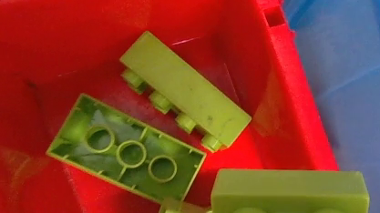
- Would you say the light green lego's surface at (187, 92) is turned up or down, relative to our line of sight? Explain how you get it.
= Normal (right, down, forward): x=0.01, y=-0.11, z=-0.99
Result: Up
